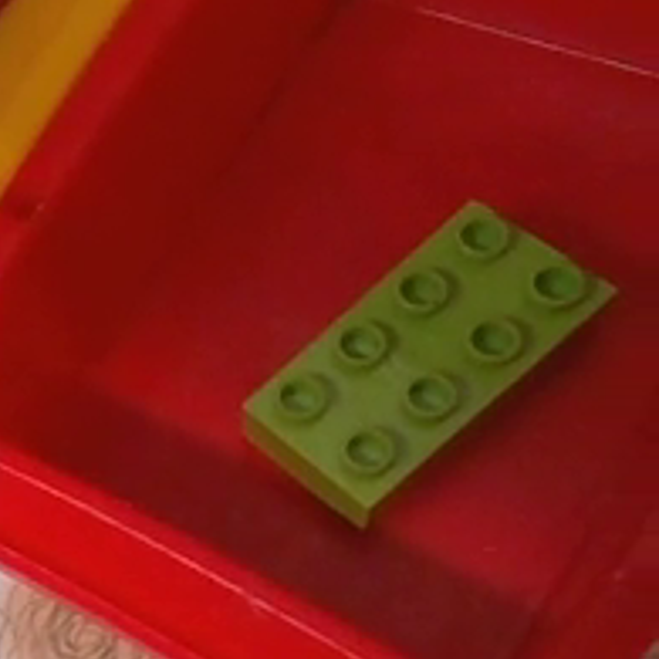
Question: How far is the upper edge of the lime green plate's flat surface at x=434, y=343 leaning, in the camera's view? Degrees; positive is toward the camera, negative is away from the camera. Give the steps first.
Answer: Normal (right, down, forward): x=0.05, y=-0.39, z=-0.92
Result: -22

